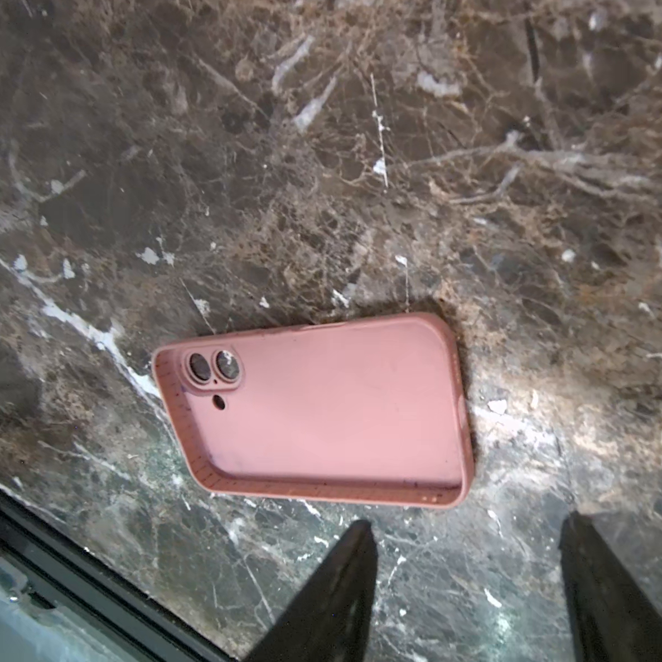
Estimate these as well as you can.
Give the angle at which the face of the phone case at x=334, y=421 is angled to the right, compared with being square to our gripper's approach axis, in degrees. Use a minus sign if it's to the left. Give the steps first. Normal (right, down, forward): x=-0.58, y=0.26, z=-0.77
Fingers: x=0.30, y=-0.46, z=0.83
Result: -17
